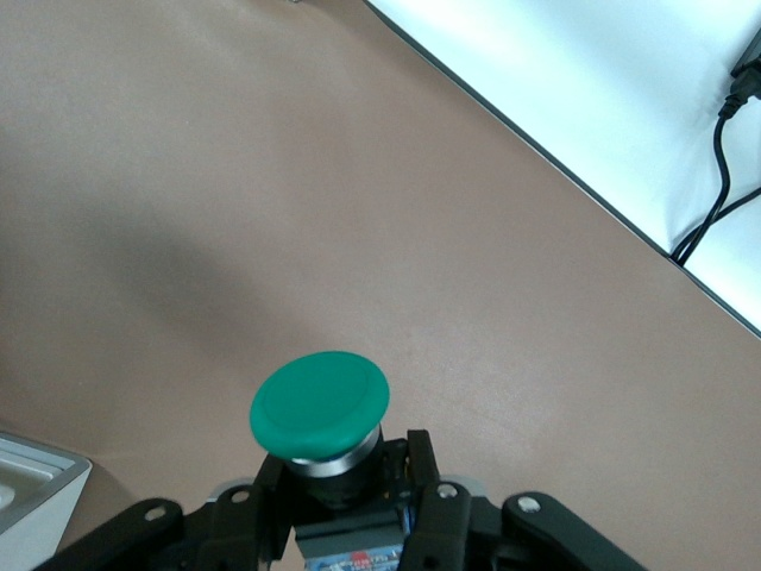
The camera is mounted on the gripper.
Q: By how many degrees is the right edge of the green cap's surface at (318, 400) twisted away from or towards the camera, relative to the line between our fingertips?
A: 5° towards
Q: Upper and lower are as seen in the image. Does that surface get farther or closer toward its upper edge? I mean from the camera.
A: farther
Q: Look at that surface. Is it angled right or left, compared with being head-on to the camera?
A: left
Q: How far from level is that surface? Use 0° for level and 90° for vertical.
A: 59°
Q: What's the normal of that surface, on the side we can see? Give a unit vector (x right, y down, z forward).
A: x=-0.10, y=-0.85, z=-0.51
